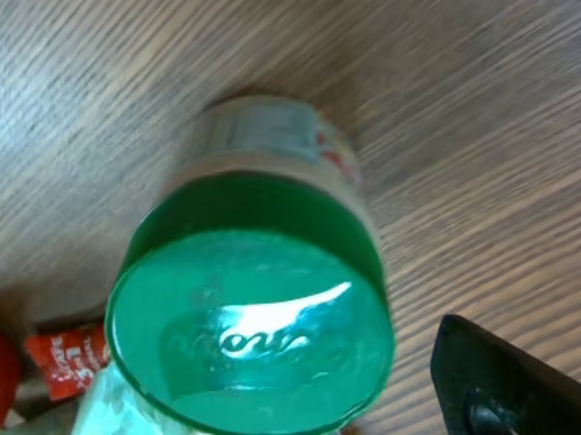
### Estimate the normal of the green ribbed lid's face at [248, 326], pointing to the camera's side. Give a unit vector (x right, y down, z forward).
[-0.02, 0.49, -0.87]

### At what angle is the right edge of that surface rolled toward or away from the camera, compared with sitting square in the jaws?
Toward the camera by 10°.

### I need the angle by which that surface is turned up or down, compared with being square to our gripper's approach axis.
Up by 2°.

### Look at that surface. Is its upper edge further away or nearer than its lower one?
Nearer.

